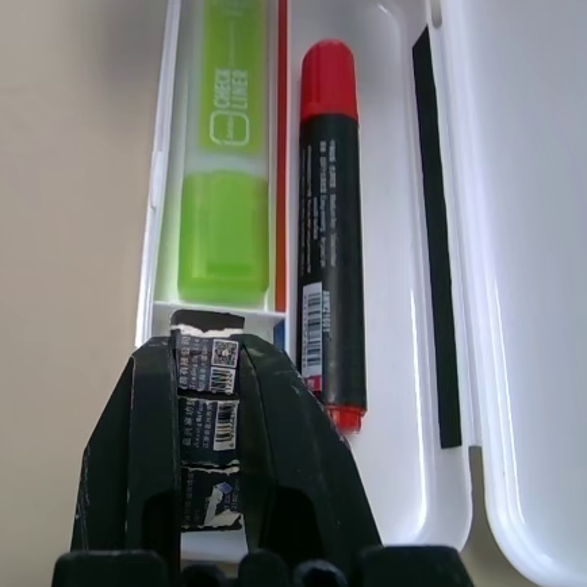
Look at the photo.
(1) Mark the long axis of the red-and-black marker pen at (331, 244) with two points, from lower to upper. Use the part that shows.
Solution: (334, 431) and (327, 40)
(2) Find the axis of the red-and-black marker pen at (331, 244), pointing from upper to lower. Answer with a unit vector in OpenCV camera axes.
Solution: [0.00, 0.94, -0.34]
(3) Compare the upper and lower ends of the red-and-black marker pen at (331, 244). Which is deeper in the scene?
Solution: Upper.
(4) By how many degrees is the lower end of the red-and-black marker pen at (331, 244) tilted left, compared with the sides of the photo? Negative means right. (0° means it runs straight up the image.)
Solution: -1
